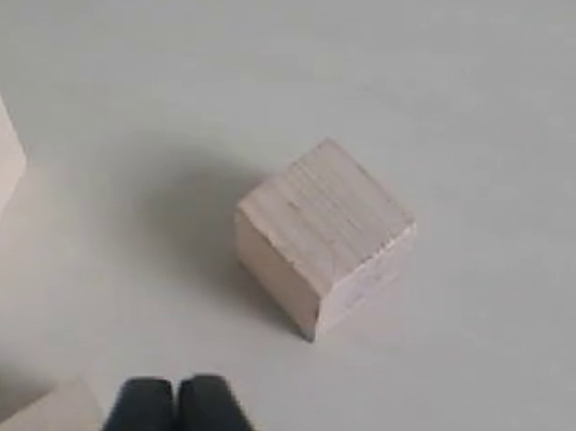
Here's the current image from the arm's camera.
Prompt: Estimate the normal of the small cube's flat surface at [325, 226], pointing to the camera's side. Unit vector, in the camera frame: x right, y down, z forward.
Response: [0.01, -0.47, -0.88]

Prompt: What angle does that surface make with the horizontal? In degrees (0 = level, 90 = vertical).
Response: 1 degree.

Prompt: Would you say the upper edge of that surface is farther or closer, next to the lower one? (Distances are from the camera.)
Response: Farther.

